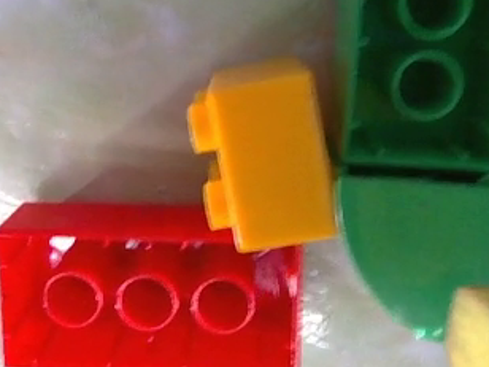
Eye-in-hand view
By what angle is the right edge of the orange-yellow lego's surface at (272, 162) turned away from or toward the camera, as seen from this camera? 3 degrees away from the camera
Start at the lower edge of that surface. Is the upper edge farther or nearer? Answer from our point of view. Nearer
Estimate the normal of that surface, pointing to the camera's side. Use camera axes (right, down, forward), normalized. x=0.01, y=0.27, z=-0.96
